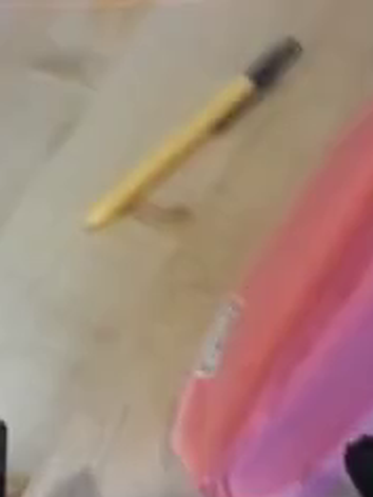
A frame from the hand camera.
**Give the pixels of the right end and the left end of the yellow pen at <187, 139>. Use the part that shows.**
<298, 43> and <88, 225>

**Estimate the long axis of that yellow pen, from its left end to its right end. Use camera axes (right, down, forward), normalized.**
[0.73, -0.63, 0.26]

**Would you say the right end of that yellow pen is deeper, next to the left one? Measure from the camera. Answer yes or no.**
yes

